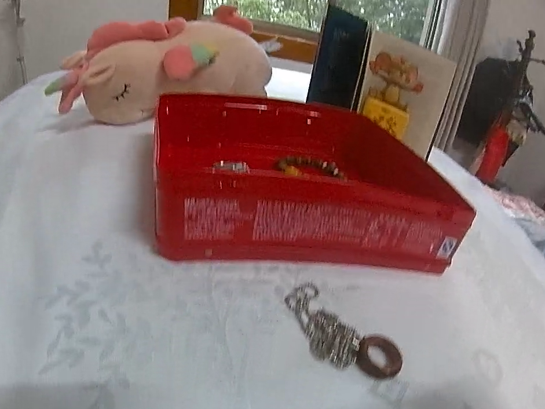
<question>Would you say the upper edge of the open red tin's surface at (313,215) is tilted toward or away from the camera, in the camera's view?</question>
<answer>toward</answer>
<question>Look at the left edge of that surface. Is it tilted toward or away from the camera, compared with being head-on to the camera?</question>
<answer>toward</answer>
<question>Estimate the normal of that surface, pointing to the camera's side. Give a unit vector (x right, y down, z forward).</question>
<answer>[0.23, 0.49, -0.84]</answer>
